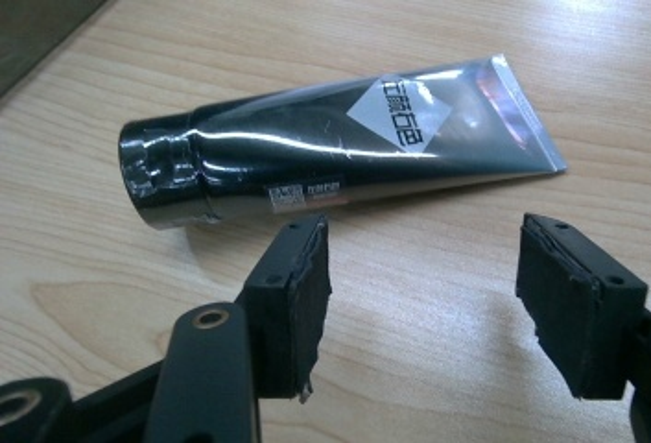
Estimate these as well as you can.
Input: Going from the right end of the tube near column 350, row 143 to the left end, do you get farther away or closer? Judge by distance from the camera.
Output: closer
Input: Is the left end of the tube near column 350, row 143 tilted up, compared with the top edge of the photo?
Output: no
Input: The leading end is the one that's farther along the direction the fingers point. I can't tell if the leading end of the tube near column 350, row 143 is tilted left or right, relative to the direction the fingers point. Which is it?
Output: right
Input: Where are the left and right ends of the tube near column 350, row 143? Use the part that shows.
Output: column 126, row 186 and column 560, row 103
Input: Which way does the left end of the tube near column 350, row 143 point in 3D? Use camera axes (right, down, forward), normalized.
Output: (-0.97, 0.23, -0.07)
